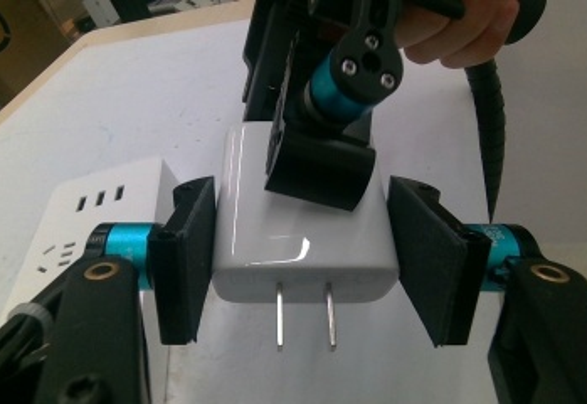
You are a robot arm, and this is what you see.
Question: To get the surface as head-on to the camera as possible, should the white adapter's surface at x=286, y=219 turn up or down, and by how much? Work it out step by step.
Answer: Normal (right, down, forward): x=0.08, y=-0.64, z=-0.77
Result: turn it down by 37 degrees

